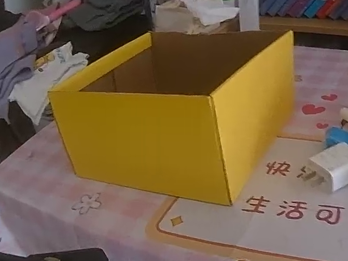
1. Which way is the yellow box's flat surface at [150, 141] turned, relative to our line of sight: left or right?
left
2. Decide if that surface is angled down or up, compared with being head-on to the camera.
down
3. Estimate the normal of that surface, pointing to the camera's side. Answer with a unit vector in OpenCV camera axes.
[-0.52, 0.50, -0.69]
